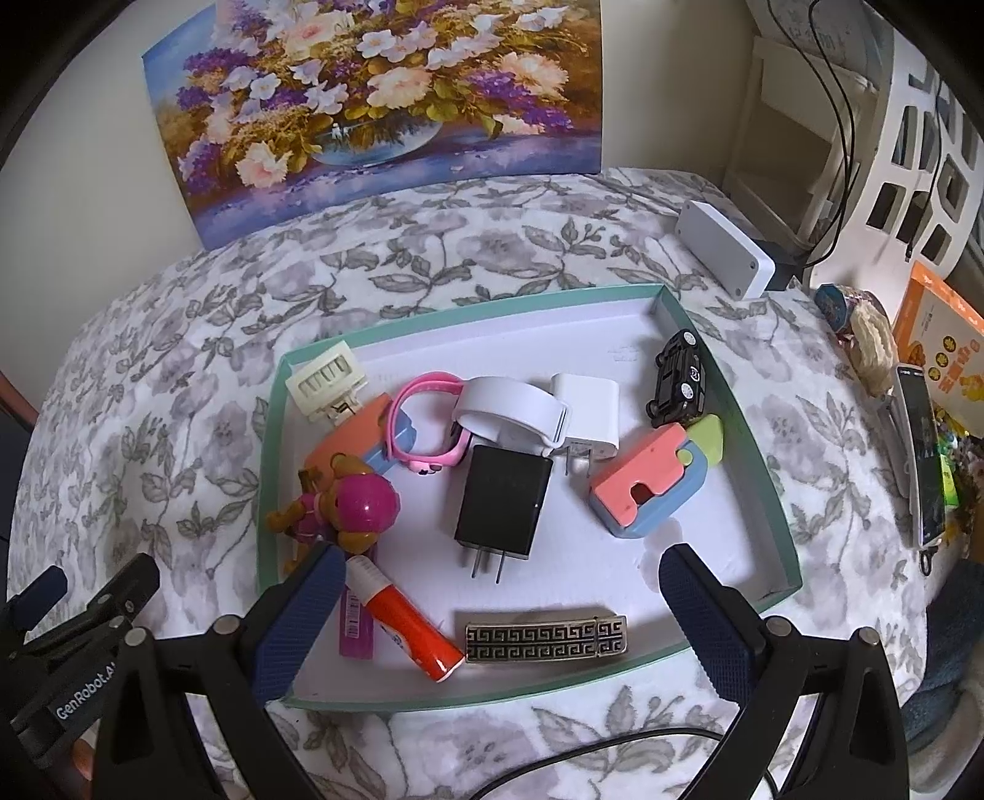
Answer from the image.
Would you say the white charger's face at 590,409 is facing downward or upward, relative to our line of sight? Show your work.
Normal (right, down, forward): (-0.04, -0.52, -0.85)
Result: Up
